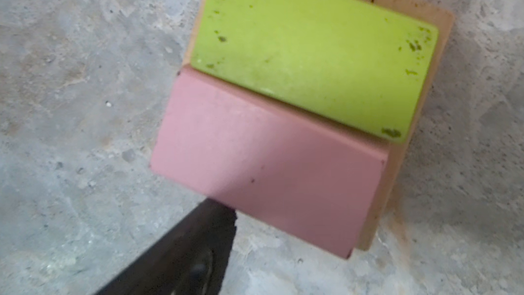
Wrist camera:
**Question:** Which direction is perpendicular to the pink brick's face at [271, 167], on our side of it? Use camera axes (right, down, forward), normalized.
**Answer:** [-0.41, 0.38, -0.83]

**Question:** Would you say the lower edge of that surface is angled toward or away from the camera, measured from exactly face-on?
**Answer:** Away from the camera.

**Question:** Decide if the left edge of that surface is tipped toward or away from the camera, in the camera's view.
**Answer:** Away from the camera.

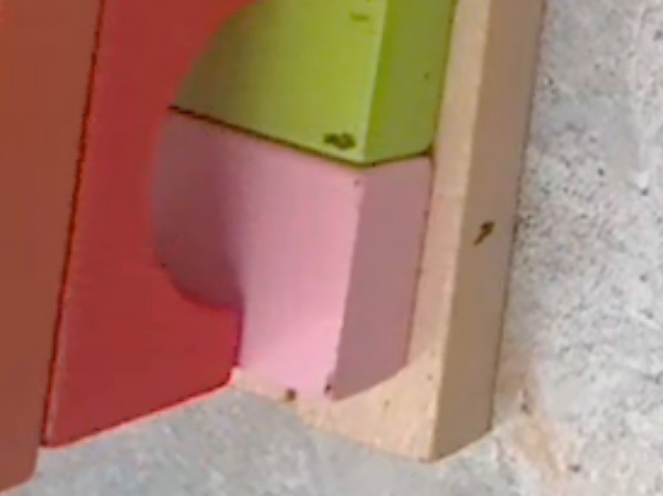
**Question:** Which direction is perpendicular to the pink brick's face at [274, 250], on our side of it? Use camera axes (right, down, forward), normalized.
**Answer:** [-0.59, 0.18, -0.79]

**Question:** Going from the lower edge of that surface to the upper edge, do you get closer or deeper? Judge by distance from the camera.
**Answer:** Closer.

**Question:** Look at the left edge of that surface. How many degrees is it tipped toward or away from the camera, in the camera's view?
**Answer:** Away from the camera by 38°.

